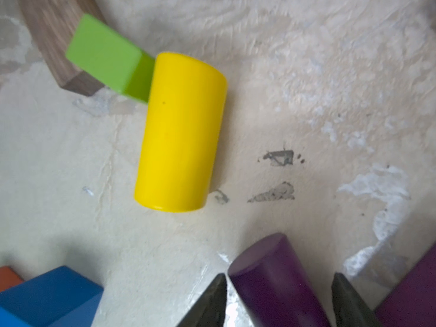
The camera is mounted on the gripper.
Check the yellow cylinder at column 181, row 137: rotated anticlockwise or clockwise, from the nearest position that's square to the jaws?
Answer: Clockwise.
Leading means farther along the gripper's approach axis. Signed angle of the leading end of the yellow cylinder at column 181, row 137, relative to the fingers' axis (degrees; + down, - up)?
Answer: -70
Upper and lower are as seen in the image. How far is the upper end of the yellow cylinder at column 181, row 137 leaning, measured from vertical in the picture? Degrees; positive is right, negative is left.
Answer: 10
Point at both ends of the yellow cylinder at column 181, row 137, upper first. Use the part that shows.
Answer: column 194, row 58 and column 168, row 211
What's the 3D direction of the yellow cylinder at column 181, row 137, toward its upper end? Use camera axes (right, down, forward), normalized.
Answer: (0.20, -0.97, -0.12)
